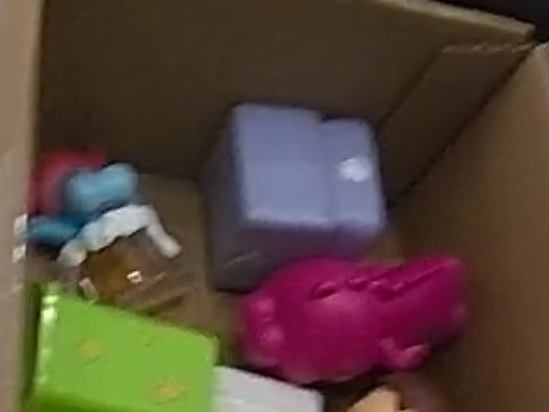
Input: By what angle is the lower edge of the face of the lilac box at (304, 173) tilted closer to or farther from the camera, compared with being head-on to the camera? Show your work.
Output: Normal (right, down, forward): x=0.31, y=-0.53, z=-0.79
Result: Closer by 35°.
